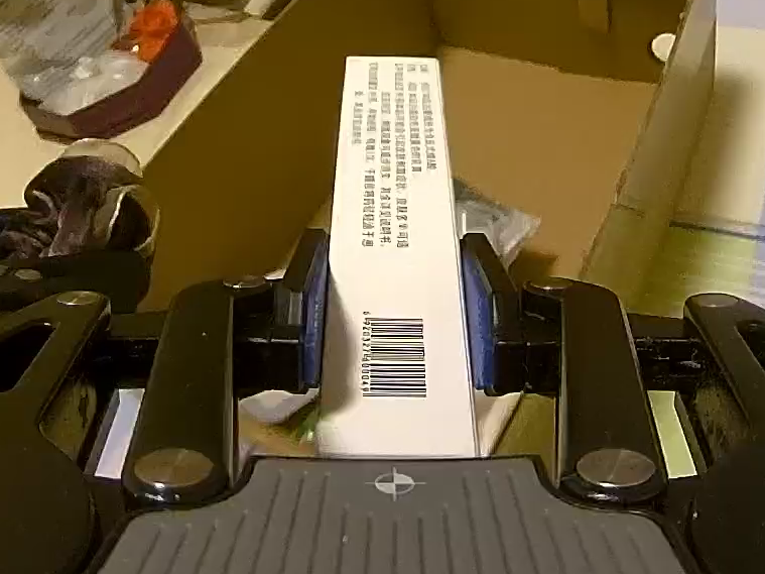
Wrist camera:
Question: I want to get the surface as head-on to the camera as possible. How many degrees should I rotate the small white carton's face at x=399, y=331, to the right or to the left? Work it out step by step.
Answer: Normal (right, down, forward): x=-0.01, y=-0.60, z=-0.80
Result: 0 deg

